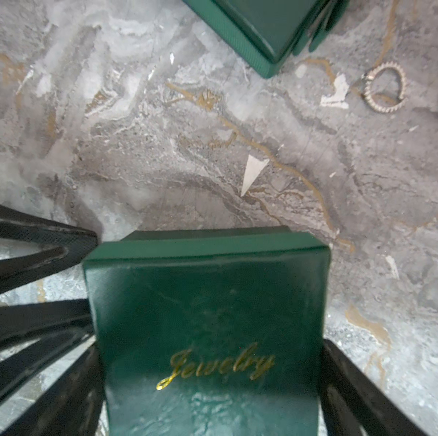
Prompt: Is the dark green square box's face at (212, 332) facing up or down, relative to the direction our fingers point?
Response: up

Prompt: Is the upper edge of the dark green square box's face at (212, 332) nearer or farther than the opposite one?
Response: nearer

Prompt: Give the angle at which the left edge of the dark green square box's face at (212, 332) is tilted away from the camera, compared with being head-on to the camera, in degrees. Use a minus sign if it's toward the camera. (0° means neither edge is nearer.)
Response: -2

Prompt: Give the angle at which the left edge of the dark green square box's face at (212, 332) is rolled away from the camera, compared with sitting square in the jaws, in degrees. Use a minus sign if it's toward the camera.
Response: -3

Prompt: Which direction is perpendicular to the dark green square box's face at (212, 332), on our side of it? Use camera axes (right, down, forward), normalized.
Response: (0.06, 0.22, -0.97)

